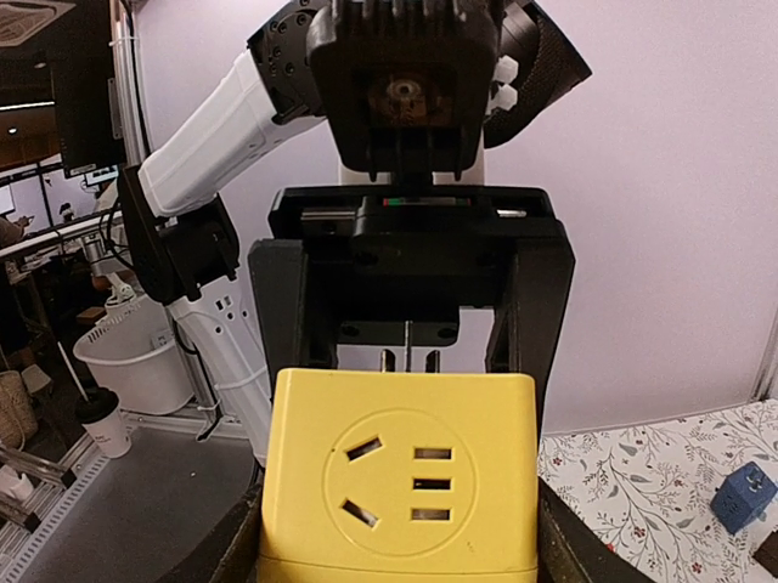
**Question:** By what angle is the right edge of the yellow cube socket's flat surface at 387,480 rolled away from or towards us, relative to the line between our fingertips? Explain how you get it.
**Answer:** Normal (right, down, forward): (-0.05, -0.41, -0.91)
Line between the fingertips: (1.00, -0.02, -0.01)
Result: 2° towards us.

